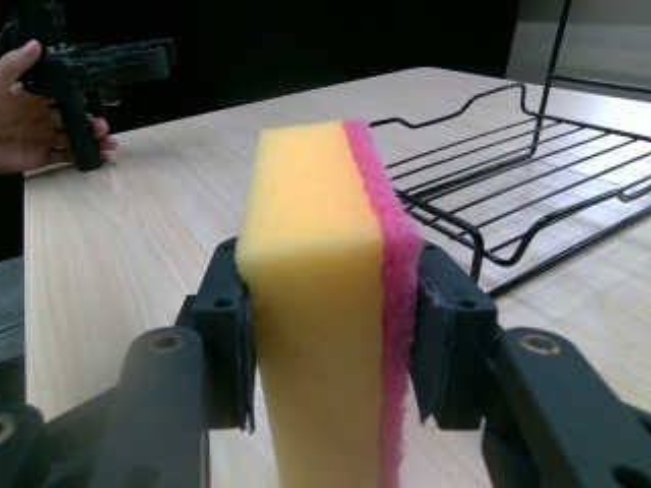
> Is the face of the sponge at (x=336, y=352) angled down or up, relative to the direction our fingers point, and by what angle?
Down by 8 deg.
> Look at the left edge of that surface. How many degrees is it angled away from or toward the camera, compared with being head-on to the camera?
Toward by 3 deg.
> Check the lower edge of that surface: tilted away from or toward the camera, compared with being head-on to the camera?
Away.
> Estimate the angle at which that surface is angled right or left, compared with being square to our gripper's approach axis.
Left by 3 deg.
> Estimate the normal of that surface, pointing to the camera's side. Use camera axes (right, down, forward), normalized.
[0.03, 0.43, -0.90]
